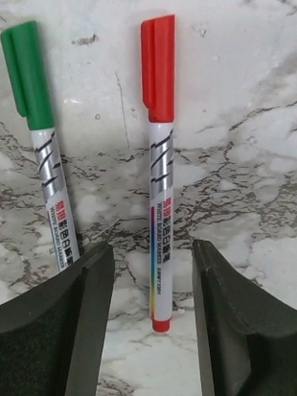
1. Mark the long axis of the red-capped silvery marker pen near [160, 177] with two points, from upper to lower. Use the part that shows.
[157, 15] and [163, 332]
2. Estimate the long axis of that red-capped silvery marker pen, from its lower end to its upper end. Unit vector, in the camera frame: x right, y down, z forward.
[-0.03, -0.96, -0.27]
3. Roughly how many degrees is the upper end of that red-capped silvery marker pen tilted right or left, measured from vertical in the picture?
1° left
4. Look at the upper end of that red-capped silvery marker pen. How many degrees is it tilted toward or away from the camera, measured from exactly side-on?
15° toward
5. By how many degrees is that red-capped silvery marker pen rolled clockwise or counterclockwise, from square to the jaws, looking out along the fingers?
1° counterclockwise
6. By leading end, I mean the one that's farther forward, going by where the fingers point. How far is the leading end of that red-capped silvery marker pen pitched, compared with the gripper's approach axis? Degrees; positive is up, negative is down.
56
